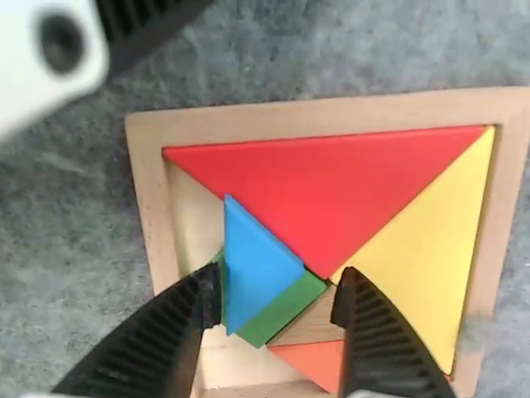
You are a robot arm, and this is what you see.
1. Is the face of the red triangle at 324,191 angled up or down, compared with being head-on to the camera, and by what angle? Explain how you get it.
Normal (right, down, forward): (0.09, 0.33, -0.94)
Result: 19° down
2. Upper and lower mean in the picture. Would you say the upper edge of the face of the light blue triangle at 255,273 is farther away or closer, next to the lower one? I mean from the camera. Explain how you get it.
Normal (right, down, forward): (0.03, 0.30, -0.95)
Result: Closer
